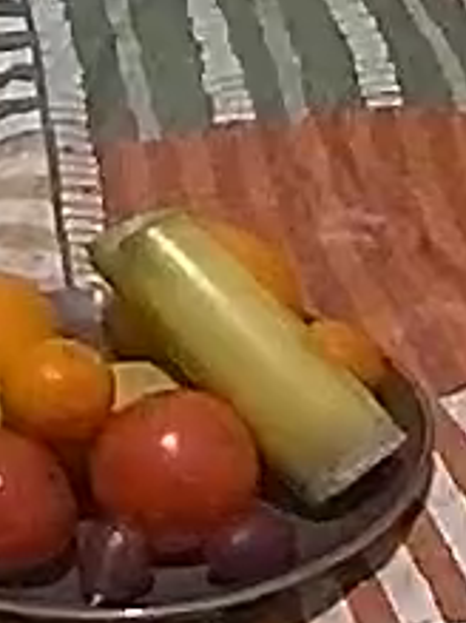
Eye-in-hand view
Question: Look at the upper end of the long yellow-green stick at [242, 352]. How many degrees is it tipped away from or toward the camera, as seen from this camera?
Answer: 13° away

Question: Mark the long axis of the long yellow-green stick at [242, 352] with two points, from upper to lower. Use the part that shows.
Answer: [118, 225] and [369, 476]

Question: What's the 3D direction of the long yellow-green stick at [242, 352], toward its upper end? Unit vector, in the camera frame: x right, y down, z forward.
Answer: (-0.66, -0.71, 0.24)

